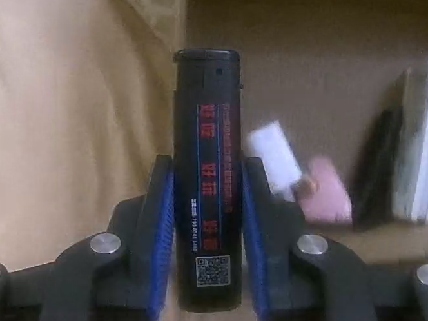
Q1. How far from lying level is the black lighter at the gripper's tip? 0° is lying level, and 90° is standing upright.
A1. 13 degrees

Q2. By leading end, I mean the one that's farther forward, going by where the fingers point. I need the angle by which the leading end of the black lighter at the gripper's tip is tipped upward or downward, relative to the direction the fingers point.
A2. Upward by 58 degrees

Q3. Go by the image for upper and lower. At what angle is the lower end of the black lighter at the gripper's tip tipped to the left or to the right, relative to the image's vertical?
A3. To the right by 1 degree

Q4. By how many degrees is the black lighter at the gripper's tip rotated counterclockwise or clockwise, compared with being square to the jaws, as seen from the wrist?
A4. Counterclockwise by 1 degree

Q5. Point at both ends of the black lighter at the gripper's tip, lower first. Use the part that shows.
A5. (210,311) and (207,49)

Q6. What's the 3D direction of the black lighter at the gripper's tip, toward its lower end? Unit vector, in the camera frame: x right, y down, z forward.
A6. [0.01, 1.00, -0.04]

